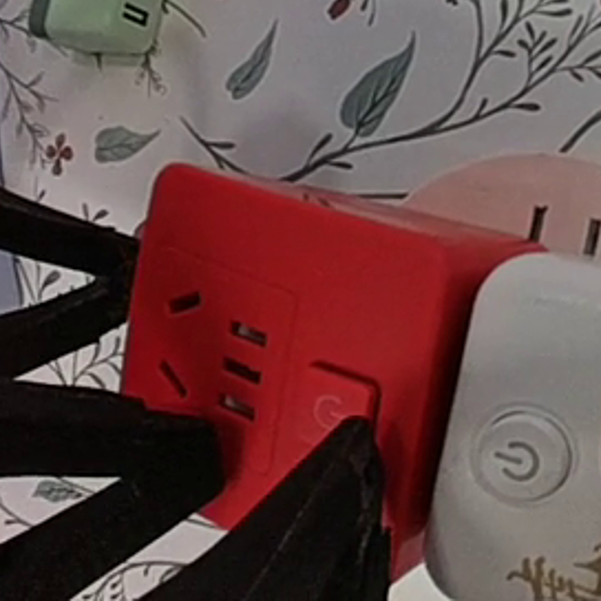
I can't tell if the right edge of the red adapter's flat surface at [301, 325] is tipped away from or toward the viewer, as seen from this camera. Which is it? Toward
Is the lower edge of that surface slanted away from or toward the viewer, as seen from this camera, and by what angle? 5 degrees away
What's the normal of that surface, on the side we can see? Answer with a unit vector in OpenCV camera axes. x=-0.57, y=0.04, z=-0.82
